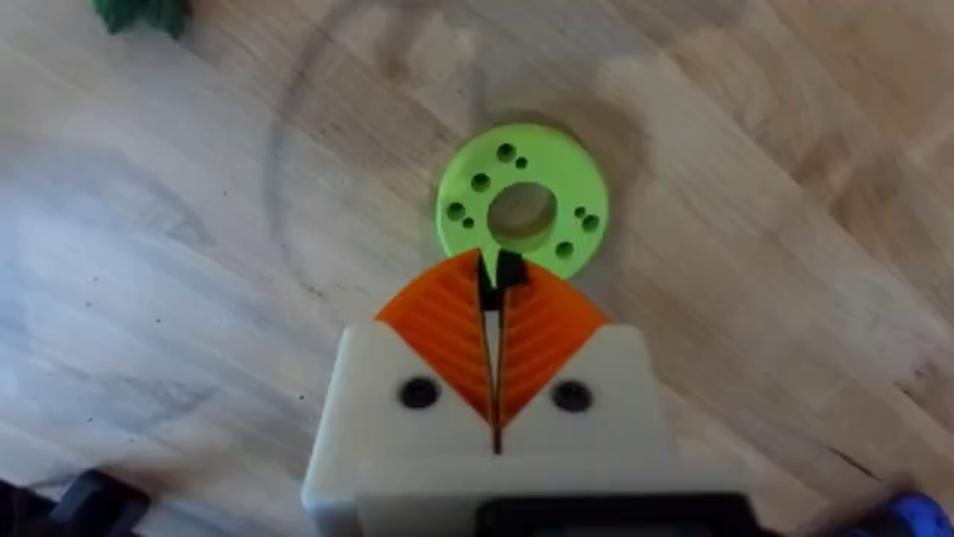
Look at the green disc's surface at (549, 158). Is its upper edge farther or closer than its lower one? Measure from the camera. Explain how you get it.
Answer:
Normal (right, down, forward): [0.06, 0.39, -0.92]
Result: Closer.
